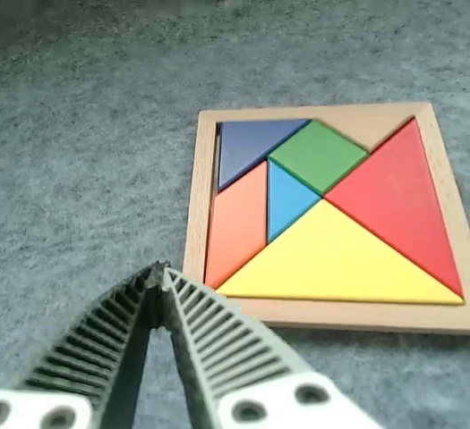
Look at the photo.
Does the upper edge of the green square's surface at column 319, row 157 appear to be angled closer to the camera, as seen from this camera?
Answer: No.
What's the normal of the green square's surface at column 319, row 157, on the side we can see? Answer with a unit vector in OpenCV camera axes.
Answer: [-0.06, -0.56, -0.83]
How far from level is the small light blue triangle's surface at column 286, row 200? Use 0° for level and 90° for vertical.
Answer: 2°.
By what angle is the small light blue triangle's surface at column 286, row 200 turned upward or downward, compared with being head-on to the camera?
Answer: 34° upward.
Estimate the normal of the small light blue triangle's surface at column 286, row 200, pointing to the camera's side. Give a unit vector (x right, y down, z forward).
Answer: [-0.07, -0.53, -0.84]
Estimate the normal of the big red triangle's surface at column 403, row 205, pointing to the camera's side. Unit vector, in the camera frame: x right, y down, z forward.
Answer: [-0.03, -0.53, -0.85]
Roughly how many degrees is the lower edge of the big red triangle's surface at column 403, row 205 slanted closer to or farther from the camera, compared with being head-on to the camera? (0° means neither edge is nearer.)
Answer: 35° closer to the camera.
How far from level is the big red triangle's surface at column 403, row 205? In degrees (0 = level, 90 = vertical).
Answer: 1°.
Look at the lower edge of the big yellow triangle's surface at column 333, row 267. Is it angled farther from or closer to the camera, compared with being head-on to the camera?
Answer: Closer to the camera.
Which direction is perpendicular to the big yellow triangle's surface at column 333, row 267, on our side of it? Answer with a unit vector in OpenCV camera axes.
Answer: [-0.06, -0.53, -0.84]
